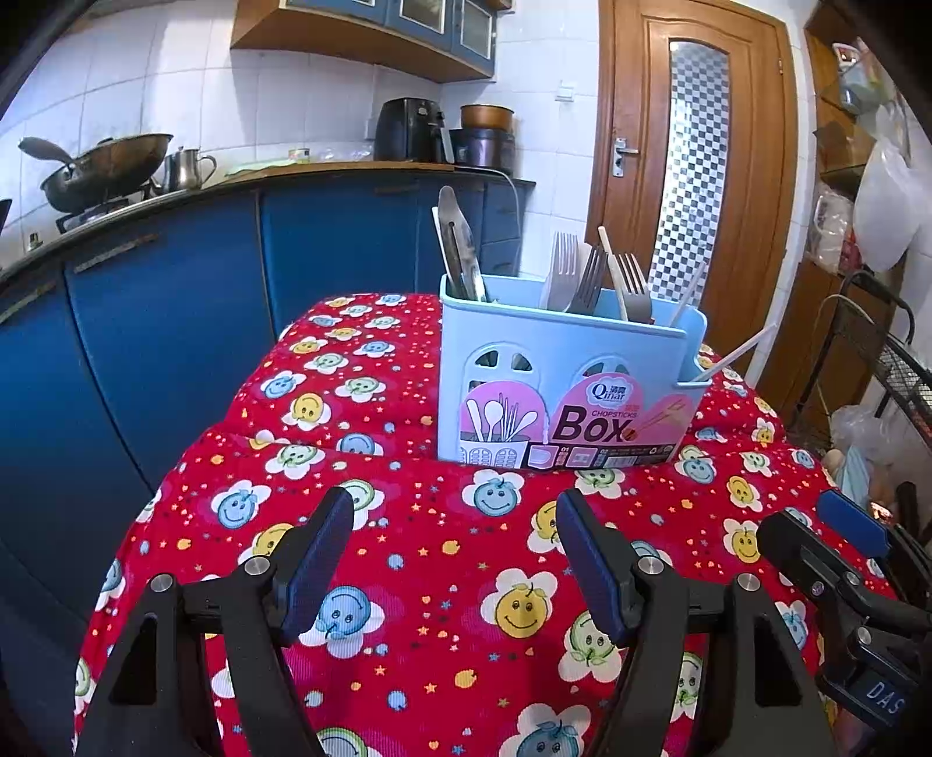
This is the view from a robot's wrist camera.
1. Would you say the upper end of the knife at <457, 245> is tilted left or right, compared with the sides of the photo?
Left
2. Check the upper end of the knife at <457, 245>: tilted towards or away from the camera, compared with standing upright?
Away
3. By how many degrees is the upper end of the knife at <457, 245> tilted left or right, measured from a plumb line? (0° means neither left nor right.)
17 deg left
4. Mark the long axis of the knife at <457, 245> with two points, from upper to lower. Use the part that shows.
<442, 187> and <471, 304>
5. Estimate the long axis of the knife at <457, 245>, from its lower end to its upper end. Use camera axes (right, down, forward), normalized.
x=-0.22, y=-0.96, z=-0.17
